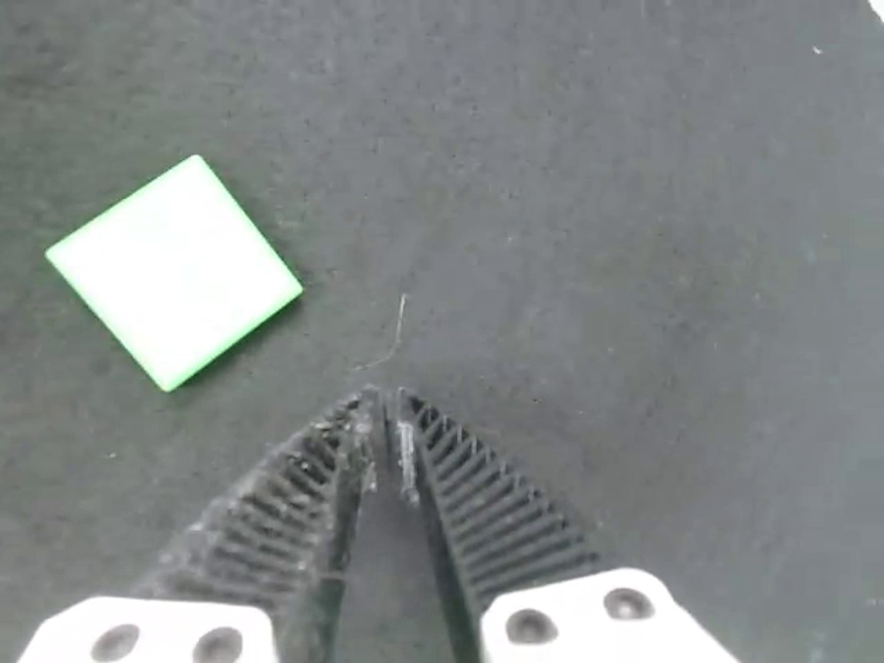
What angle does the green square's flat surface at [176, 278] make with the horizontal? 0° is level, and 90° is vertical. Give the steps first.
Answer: Normal (right, down, forward): x=0.28, y=0.02, z=-0.96
Up: x=0.29, y=0.05, z=-0.96
Result: 2°
